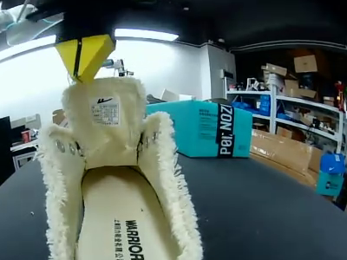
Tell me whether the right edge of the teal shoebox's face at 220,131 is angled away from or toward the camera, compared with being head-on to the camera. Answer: away
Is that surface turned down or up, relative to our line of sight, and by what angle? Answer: 9 deg down
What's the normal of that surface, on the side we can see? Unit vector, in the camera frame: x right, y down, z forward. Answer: [0.44, 0.10, -0.89]
